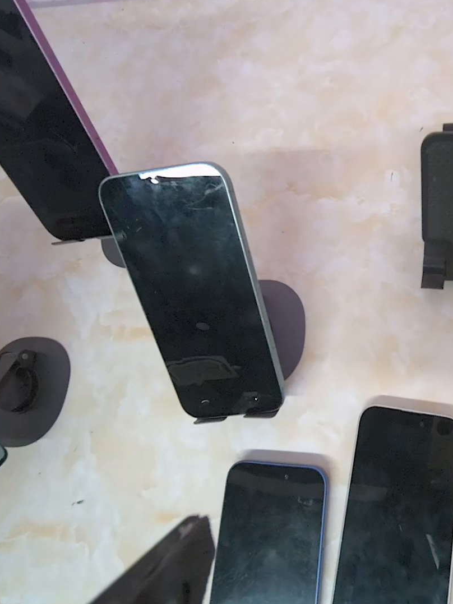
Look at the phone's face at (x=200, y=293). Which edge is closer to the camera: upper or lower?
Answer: upper
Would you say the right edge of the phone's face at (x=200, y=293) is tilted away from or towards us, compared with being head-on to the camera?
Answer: towards
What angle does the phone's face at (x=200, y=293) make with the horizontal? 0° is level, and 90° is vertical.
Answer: 40 deg
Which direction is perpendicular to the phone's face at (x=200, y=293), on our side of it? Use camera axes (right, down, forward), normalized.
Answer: (-0.37, 0.37, -0.85)
